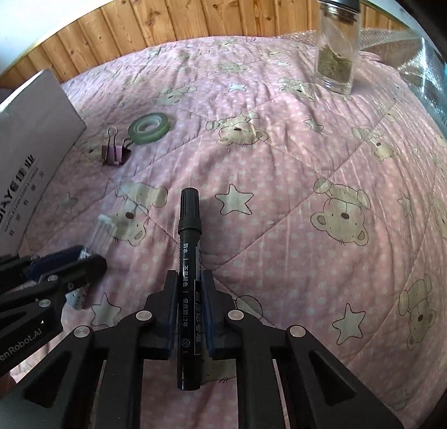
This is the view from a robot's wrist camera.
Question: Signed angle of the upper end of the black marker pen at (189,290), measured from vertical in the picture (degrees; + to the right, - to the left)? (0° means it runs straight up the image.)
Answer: 0

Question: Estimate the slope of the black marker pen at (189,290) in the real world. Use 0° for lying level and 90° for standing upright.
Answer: 5 degrees

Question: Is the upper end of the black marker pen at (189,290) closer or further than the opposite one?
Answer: further

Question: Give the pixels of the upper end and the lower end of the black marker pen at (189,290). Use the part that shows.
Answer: (189,187) and (189,390)

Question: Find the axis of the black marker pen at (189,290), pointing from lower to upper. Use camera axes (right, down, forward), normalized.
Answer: x=-0.09, y=-0.83, z=0.55

